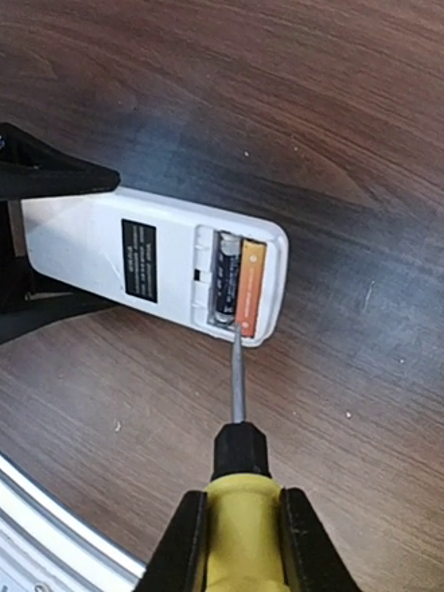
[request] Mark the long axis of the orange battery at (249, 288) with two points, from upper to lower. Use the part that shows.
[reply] (254, 240) and (244, 336)
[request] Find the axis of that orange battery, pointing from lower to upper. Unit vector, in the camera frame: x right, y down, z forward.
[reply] (0.06, -0.84, -0.54)
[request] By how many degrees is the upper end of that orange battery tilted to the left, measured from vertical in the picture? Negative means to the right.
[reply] -6
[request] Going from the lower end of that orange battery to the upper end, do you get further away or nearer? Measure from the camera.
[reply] nearer
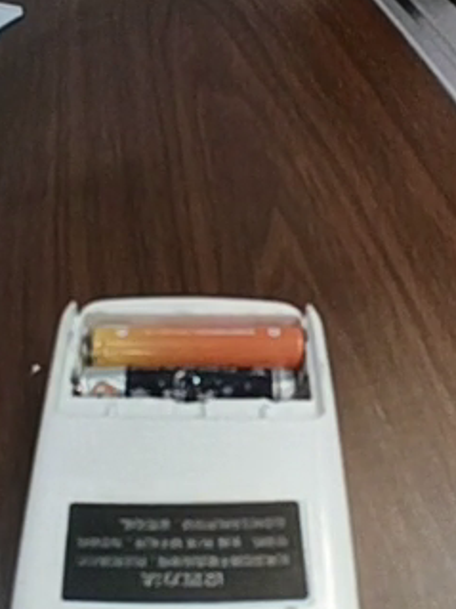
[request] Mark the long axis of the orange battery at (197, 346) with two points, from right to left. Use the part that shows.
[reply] (304, 346) and (90, 345)
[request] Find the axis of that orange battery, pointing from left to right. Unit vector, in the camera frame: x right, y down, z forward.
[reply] (1.00, 0.01, 0.07)
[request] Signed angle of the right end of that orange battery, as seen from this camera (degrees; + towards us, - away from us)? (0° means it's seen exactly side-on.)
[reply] -2
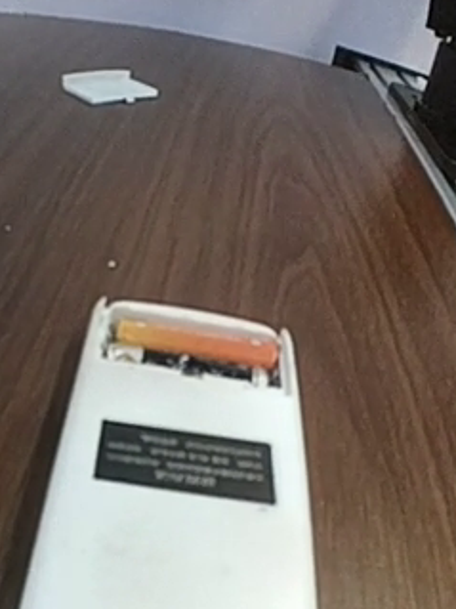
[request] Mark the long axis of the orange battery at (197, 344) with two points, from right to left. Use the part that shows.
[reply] (279, 358) and (116, 331)
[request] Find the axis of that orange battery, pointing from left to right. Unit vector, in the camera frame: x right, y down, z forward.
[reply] (0.98, 0.16, 0.11)
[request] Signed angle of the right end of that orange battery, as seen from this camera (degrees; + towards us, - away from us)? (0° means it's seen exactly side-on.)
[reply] -5
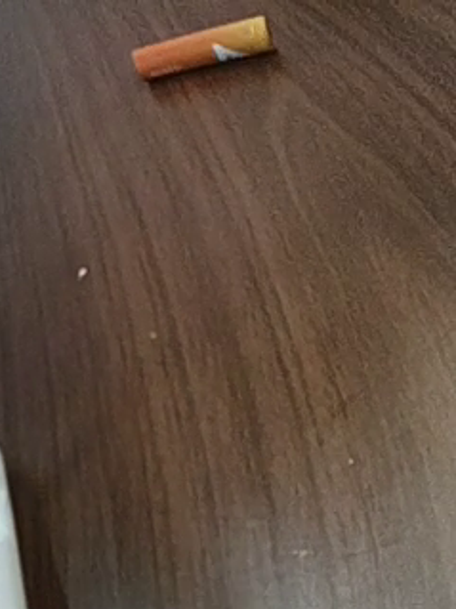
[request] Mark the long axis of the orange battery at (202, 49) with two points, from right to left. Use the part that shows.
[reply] (271, 33) and (135, 67)
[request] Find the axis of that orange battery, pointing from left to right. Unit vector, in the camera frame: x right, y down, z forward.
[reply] (0.95, -0.07, -0.30)
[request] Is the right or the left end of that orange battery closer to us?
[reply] right
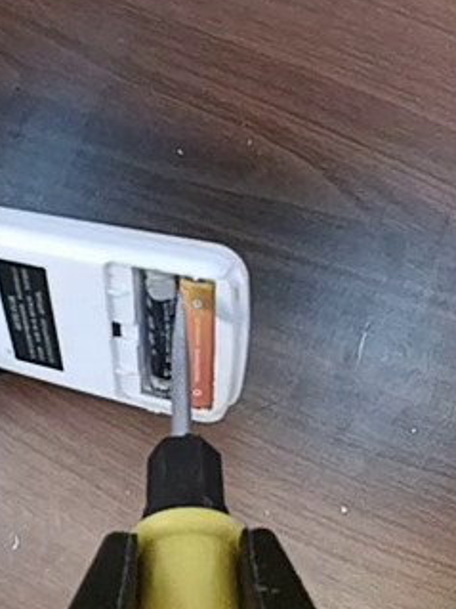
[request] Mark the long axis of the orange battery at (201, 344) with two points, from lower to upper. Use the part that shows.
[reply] (204, 409) and (199, 278)
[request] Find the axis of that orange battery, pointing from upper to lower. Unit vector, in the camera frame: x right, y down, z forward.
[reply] (0.01, 0.82, 0.57)
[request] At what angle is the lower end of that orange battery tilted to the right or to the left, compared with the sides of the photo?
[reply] right by 2 deg
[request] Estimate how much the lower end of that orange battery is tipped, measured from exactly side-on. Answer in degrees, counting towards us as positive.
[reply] -39
